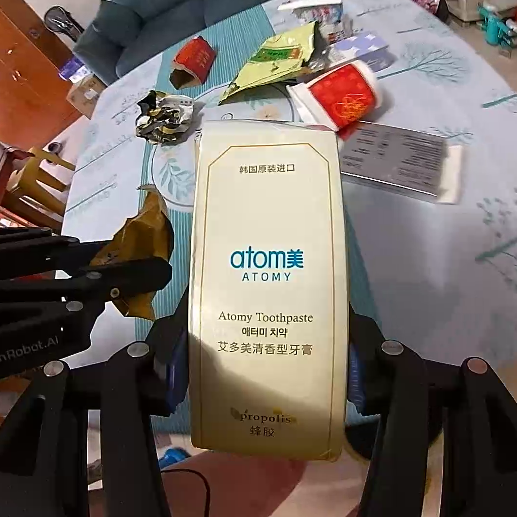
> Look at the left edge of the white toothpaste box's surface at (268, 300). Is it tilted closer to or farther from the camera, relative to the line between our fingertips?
Farther
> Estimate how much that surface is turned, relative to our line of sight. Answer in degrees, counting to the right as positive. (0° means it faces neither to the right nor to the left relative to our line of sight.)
-7
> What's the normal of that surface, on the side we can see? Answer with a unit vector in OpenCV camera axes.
(-0.15, -0.13, -0.98)
